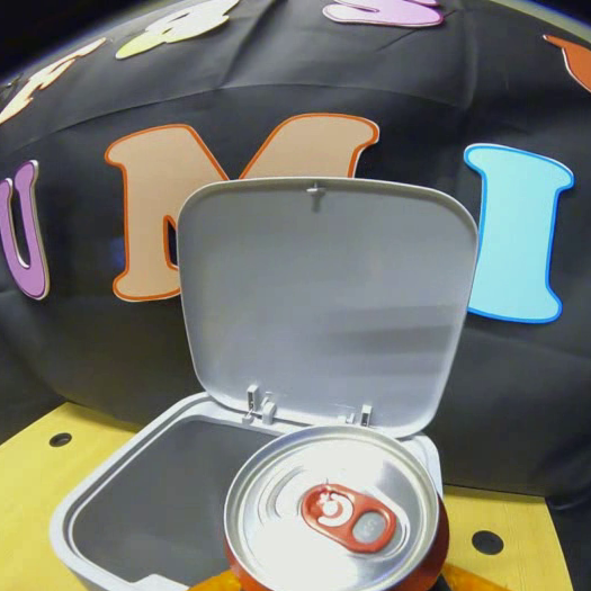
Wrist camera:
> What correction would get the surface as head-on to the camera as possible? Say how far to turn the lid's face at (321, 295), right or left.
Turn it 16° right
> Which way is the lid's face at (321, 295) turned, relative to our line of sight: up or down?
Down
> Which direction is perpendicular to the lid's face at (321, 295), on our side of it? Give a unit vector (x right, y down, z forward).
[-0.33, 0.26, -0.91]
